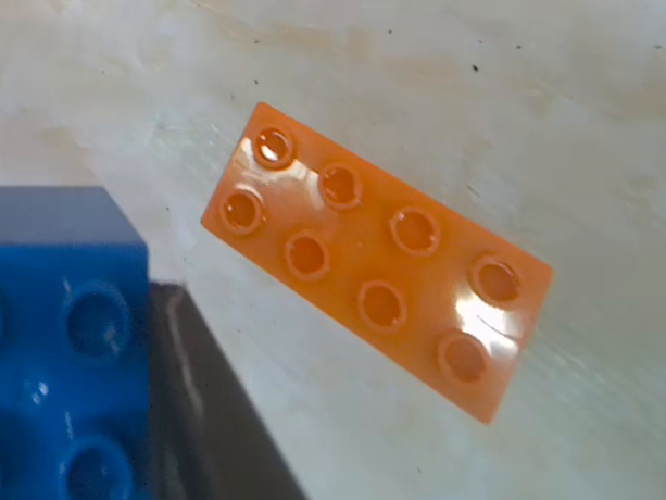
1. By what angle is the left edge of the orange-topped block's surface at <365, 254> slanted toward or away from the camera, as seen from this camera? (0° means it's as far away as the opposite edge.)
1 deg away
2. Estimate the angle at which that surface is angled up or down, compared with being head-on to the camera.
2 deg up
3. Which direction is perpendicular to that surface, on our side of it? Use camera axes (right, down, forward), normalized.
(-0.05, -0.03, -1.00)
